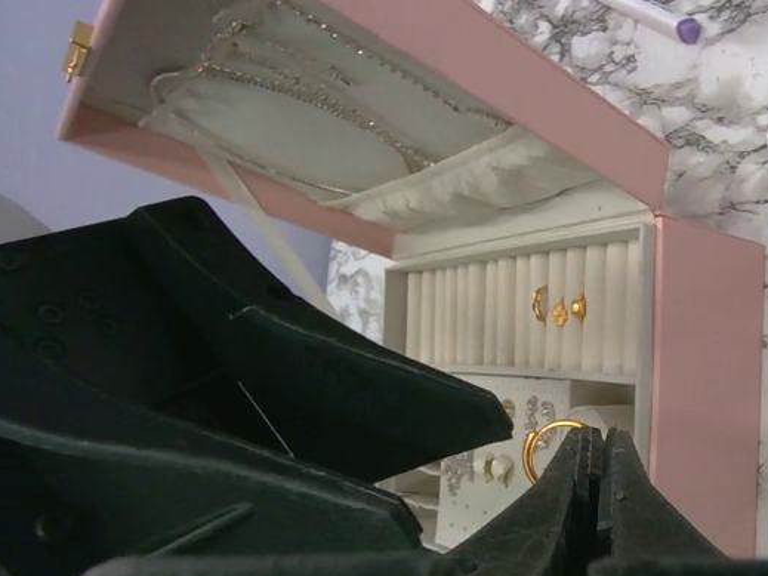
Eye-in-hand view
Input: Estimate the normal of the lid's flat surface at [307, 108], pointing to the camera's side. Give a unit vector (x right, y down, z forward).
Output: (-0.23, 0.96, -0.18)
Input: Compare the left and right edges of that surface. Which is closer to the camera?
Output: Right
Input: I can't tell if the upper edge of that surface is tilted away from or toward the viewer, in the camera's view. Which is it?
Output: Toward
